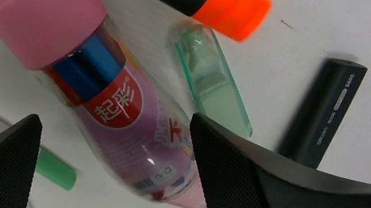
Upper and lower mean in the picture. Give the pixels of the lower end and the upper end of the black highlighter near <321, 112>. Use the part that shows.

<295, 162> and <347, 59>

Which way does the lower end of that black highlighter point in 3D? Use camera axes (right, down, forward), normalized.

x=-0.28, y=0.88, z=0.40

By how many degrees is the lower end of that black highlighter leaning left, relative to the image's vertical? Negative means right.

26

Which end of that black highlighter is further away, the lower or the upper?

Lower.

